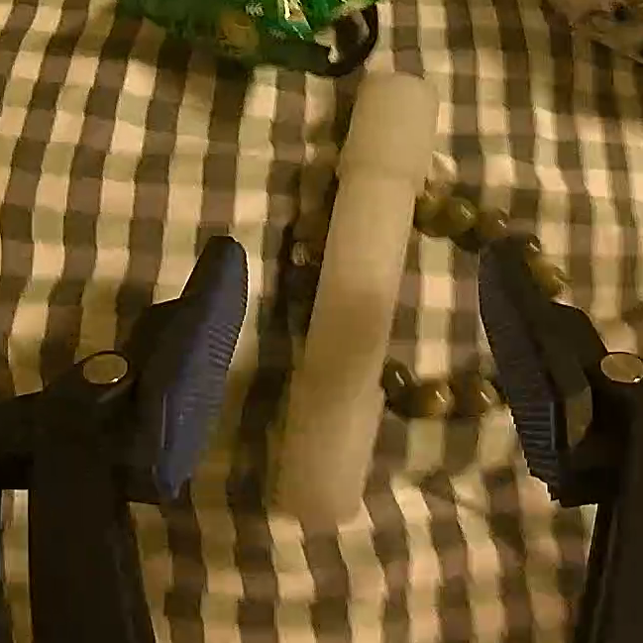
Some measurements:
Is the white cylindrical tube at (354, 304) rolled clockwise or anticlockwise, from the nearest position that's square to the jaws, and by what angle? 16° clockwise
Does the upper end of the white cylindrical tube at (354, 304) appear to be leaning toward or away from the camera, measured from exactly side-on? away
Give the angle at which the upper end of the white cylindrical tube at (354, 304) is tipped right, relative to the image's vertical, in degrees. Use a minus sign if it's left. 12
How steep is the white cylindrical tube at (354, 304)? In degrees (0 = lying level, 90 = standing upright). 3°
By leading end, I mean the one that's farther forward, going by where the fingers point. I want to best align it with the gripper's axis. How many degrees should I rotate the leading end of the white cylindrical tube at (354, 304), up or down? turn it 47° down
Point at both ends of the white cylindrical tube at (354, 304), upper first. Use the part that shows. (402, 71) and (303, 532)
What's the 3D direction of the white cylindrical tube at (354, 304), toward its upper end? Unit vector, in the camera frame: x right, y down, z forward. [0.22, -0.97, 0.10]
